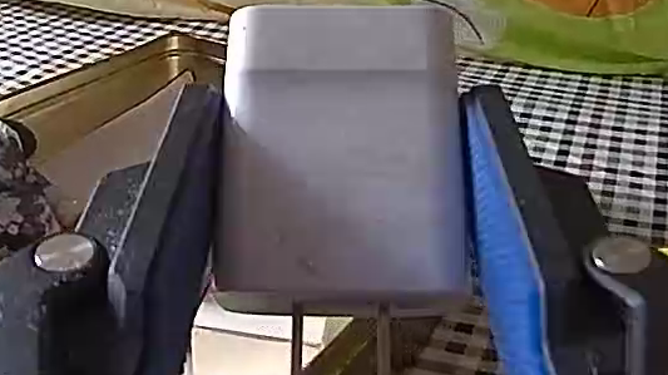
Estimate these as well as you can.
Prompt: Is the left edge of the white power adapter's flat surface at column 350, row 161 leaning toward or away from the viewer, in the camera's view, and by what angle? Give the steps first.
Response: Normal (right, down, forward): x=-0.04, y=-0.24, z=-0.97
Result: away from the viewer by 1°

